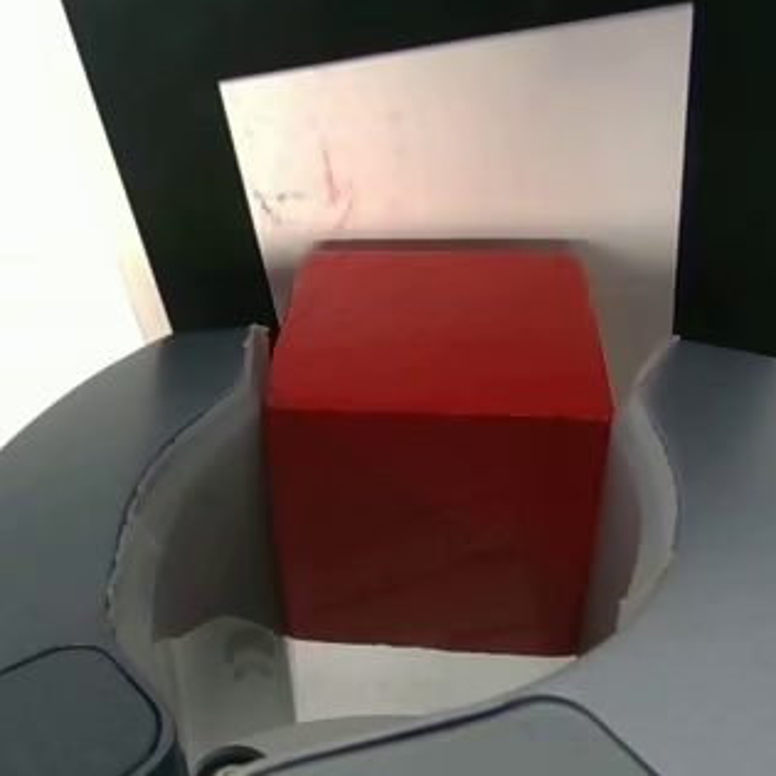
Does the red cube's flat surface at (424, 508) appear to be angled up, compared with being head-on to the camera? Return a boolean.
False
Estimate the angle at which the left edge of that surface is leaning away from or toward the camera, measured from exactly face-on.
Away from the camera by 3 degrees
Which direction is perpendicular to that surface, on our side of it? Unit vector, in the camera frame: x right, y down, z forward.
(-0.06, 0.47, -0.88)
